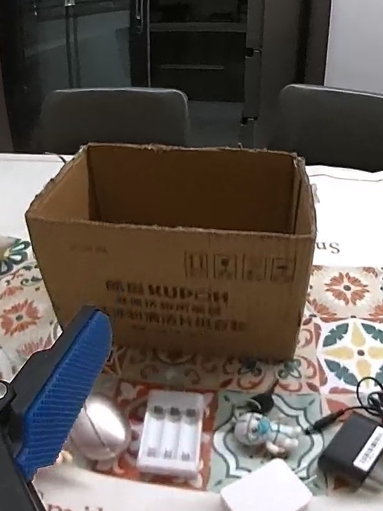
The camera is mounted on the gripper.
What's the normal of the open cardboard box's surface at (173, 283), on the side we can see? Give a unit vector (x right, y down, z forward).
[-0.18, 0.63, -0.76]
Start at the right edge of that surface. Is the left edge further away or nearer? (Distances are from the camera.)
further away
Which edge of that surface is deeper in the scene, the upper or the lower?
lower
